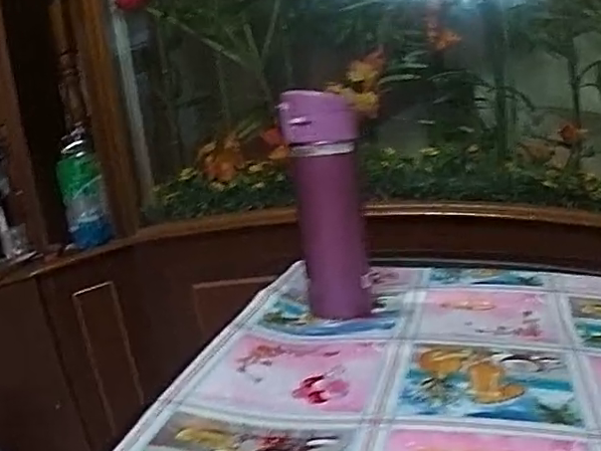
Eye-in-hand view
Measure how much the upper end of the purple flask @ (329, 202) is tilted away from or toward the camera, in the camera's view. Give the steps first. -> Ends: upper (319, 88); lower (338, 319)
Axis, lower to upper (right, down, forward): [-0.09, -0.98, -0.17]
Result: Toward by 8 degrees
